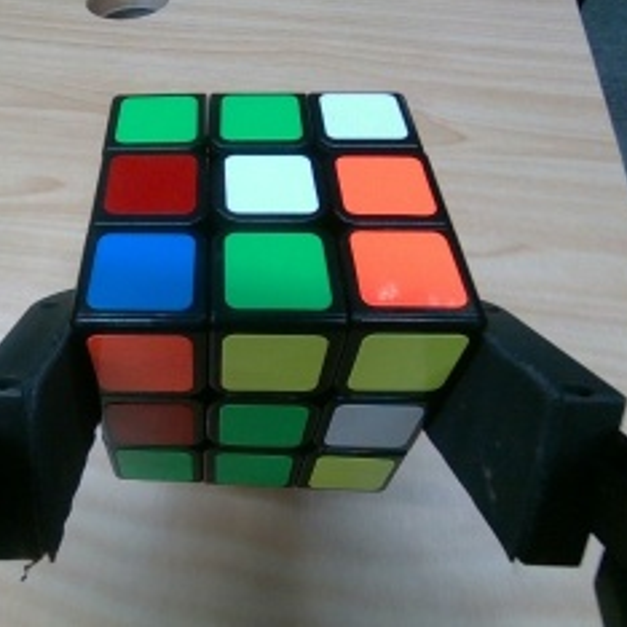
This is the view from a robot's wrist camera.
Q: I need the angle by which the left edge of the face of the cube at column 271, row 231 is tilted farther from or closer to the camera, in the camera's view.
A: Closer to the camera by 6°
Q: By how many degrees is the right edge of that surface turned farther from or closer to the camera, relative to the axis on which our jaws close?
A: Closer to the camera by 1°
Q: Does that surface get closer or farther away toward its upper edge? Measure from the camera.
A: Farther away
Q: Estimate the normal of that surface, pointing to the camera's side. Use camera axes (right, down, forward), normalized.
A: [0.15, -0.51, -0.85]
